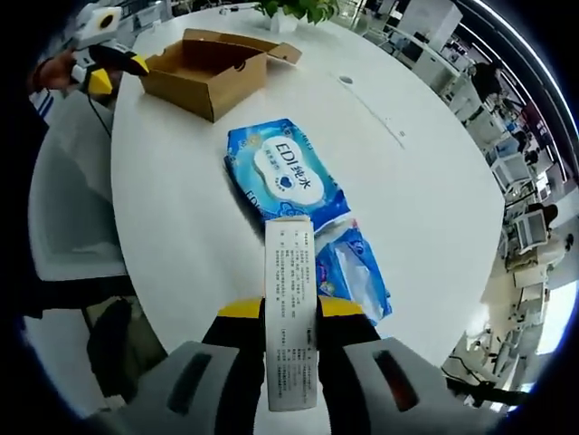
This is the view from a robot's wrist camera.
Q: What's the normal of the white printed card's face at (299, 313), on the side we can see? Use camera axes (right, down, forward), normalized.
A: (0.05, -0.33, -0.94)
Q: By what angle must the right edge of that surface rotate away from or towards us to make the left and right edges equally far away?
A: turn it 6° towards us
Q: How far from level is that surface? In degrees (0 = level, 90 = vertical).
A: 6°
